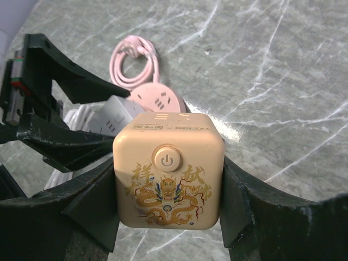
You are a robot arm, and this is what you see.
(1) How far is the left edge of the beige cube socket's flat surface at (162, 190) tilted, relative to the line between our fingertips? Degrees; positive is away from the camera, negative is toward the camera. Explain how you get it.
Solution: Normal (right, down, forward): (-0.03, 0.24, -0.97)
Line between the fingertips: (1.00, 0.00, -0.03)
Result: 0
